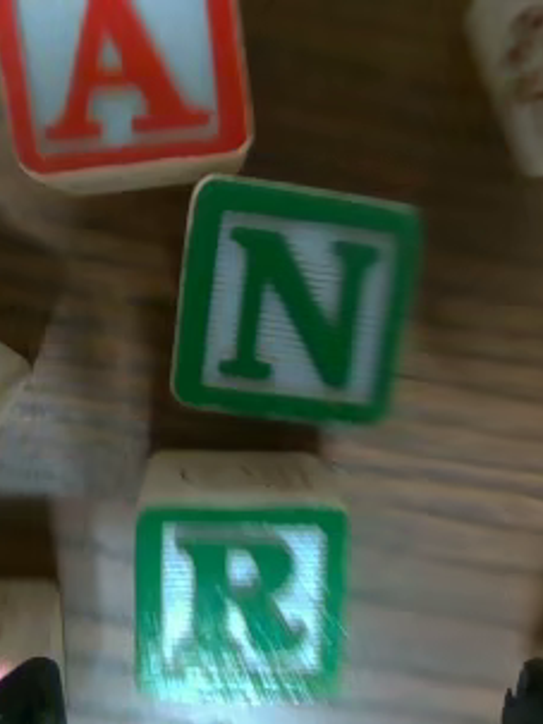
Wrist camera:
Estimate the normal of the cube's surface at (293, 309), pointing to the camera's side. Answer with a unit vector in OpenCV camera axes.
x=0.08, y=0.13, z=-0.99
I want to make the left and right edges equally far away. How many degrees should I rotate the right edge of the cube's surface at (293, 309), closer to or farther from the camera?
turn it closer to the camera by 6°
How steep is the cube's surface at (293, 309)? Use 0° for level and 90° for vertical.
0°
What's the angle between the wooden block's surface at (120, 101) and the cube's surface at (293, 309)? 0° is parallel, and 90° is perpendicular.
1°
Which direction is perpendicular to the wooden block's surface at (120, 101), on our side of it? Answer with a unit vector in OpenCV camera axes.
x=0.07, y=0.13, z=-0.99
